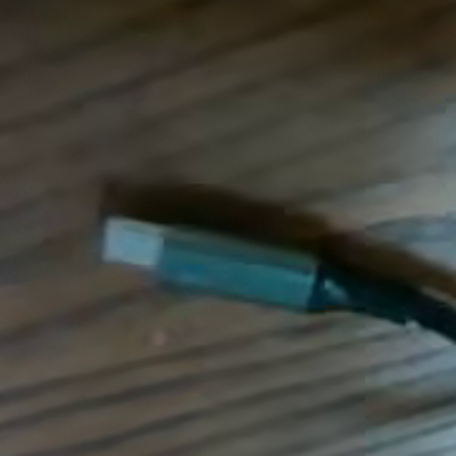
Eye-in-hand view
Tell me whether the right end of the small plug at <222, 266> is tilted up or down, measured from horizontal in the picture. down
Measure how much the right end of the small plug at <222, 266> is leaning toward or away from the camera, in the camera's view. toward by 13°
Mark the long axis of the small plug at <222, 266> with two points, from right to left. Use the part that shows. <332, 290> and <99, 239>
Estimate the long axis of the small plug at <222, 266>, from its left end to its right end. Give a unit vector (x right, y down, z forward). (0.94, 0.26, -0.23)
